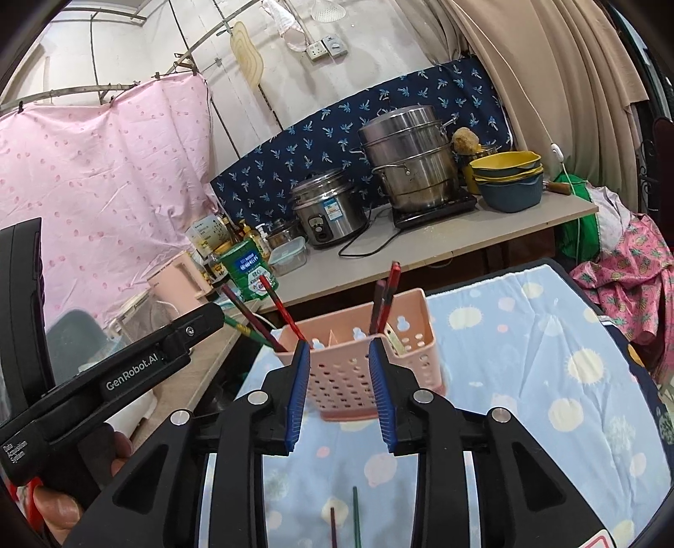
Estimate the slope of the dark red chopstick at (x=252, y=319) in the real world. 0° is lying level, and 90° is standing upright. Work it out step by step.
Ends: lower (x=284, y=353); upper (x=222, y=284)
Axis, upper to lower (right, down, forward): (0.59, 0.76, 0.26)
Up: (-0.39, -0.84, -0.39)
Result: 76 degrees

